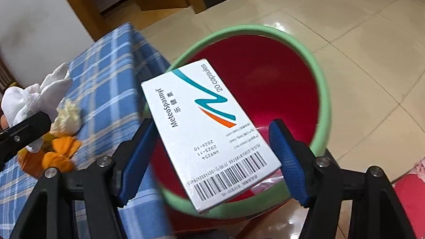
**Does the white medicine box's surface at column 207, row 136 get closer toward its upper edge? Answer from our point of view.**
No.

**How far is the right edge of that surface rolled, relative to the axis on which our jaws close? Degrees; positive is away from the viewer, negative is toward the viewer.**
-2

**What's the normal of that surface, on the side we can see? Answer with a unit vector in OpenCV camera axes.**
(-0.02, -0.48, -0.88)

